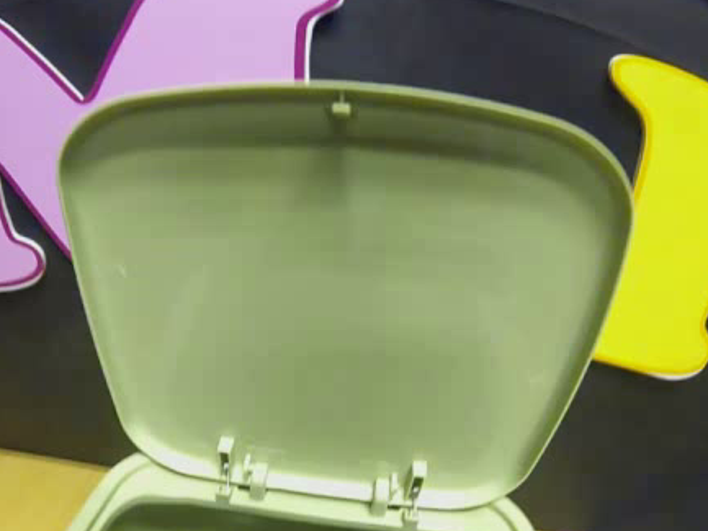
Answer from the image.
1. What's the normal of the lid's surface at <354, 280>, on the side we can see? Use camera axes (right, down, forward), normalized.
[-0.07, 0.39, -0.92]
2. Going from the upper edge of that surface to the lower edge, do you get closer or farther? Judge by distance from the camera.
farther
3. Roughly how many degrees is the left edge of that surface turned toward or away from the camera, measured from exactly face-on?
away by 4 deg
